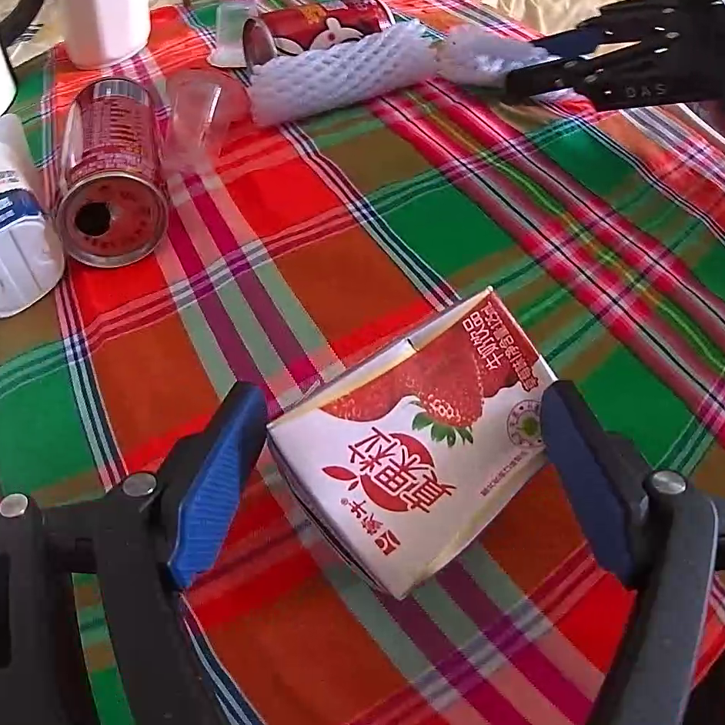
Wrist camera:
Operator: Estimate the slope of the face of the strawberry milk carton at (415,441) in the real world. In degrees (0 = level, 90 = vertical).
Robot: 13°
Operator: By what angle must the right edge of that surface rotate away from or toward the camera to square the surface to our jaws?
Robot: turn it toward the camera by 17°
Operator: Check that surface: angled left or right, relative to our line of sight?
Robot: right
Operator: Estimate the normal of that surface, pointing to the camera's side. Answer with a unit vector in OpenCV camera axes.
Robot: x=0.22, y=-0.37, z=-0.90
